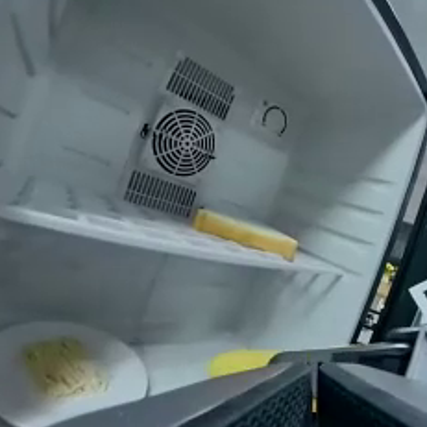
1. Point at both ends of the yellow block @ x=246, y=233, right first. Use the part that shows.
x=297, y=248 and x=195, y=217
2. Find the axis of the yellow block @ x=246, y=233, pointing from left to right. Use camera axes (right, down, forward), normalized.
x=0.95, y=0.31, z=0.08
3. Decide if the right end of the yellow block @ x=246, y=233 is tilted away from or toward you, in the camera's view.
Away from me.
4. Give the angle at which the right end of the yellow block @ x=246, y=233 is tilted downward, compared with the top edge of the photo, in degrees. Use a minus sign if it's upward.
17
